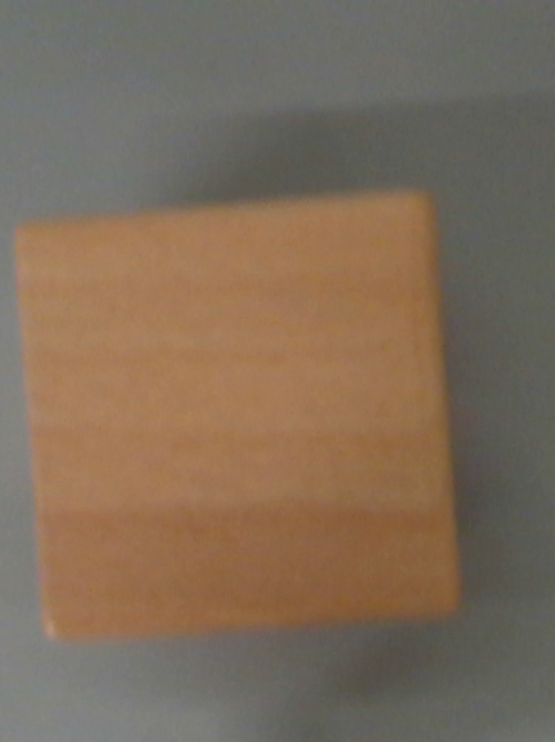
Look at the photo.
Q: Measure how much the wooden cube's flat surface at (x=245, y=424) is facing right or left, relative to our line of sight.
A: left by 3°
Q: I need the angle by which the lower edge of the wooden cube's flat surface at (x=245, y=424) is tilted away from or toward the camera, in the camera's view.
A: 0°
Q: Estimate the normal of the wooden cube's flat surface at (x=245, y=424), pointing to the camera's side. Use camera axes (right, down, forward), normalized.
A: (-0.02, -0.05, -1.00)
